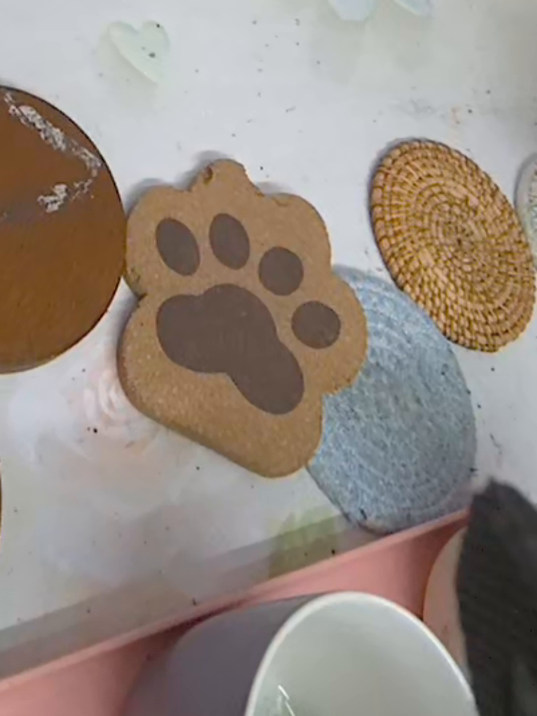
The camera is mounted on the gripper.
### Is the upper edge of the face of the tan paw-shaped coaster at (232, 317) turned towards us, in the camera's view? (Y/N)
N

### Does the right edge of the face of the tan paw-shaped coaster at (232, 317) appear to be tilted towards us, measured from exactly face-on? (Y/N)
N

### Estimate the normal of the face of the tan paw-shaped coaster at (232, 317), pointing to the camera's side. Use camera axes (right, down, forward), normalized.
(0.48, -0.30, -0.82)

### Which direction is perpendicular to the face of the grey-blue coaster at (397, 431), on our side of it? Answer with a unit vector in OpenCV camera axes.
(0.56, -0.25, -0.79)

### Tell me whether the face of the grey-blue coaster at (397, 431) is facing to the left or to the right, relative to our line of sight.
To the right

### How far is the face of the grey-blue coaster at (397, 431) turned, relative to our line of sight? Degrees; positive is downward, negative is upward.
-16

